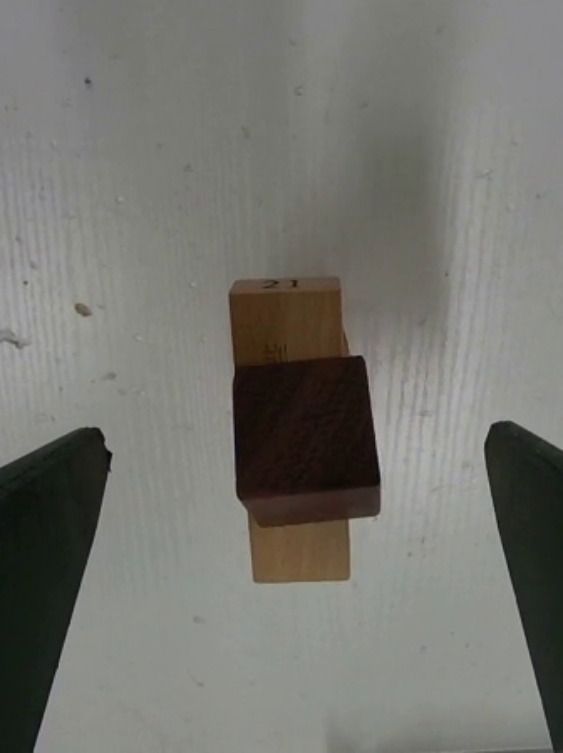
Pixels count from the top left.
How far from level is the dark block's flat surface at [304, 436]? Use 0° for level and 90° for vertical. 34°
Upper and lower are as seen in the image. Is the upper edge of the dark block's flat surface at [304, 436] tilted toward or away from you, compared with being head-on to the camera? Away from me
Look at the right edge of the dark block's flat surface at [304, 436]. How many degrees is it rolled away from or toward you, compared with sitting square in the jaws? Toward me by 2°
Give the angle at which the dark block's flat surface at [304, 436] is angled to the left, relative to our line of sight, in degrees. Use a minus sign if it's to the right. 3
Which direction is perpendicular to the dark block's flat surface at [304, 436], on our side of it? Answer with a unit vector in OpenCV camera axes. x=-0.09, y=-0.24, z=-0.97
